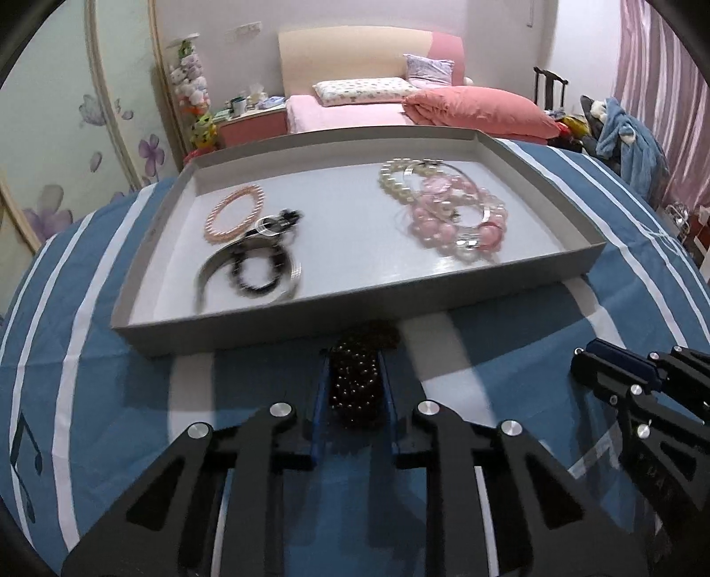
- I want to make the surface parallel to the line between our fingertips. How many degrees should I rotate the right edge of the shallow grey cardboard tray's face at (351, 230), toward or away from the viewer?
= turn it 2 degrees away from the viewer
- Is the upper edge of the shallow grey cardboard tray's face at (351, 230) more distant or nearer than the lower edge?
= more distant
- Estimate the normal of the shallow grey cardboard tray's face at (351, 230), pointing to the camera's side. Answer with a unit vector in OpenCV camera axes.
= (-0.01, -0.61, -0.79)
